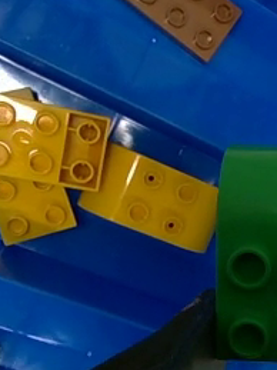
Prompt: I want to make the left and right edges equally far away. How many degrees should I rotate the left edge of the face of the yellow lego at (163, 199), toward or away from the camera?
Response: turn it away from the camera by 4 deg

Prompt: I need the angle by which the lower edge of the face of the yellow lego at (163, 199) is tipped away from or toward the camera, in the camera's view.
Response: away by 4 deg

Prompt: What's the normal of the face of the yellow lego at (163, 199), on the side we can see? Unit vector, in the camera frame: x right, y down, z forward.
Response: (0.04, 0.05, -1.00)

